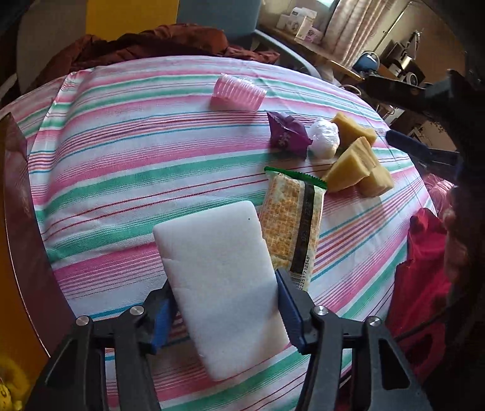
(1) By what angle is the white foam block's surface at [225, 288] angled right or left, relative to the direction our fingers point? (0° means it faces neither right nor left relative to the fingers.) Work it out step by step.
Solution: Normal (right, down, forward): x=0.34, y=-0.21, z=-0.92
Fingers: x=-0.08, y=-0.19, z=0.98
Result: 16 deg right
